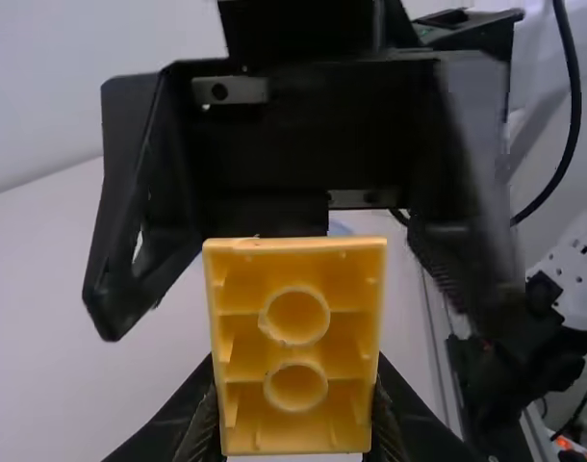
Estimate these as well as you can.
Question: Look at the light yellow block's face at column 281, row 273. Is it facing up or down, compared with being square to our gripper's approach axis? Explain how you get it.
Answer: Normal (right, down, forward): (0.04, 0.20, -0.98)
Fingers: (-0.01, -0.43, 0.90)
Result: Up.

